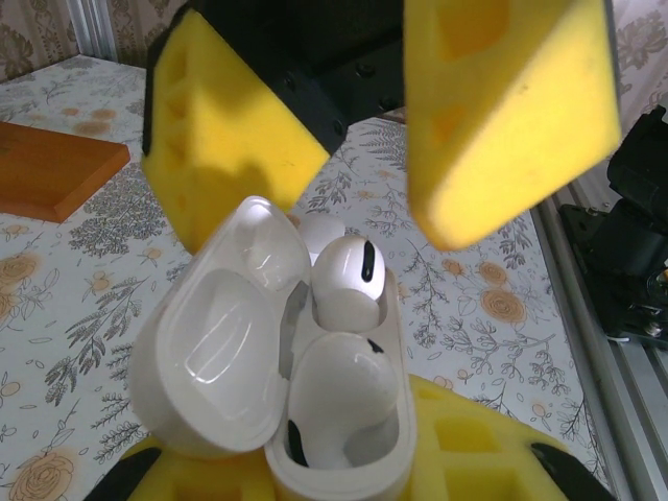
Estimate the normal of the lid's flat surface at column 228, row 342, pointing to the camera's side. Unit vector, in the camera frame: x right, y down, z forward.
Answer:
[0.75, -0.57, -0.34]
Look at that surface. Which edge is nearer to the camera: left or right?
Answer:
Left.
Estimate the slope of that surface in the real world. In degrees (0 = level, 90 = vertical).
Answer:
42 degrees.
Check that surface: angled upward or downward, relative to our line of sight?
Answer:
Up.
